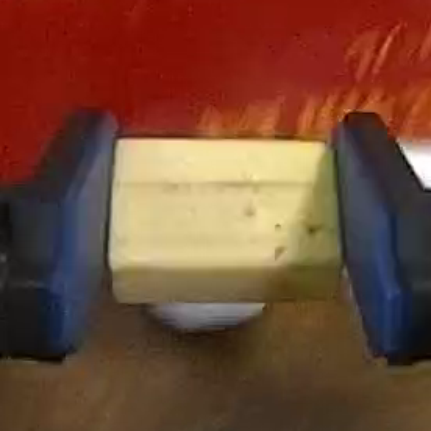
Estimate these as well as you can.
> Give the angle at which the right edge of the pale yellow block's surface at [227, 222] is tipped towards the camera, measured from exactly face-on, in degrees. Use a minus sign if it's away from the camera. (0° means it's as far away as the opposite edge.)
0
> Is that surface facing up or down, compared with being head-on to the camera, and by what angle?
36° up
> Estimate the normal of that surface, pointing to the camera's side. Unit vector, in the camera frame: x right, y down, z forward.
[0.00, -0.59, -0.81]
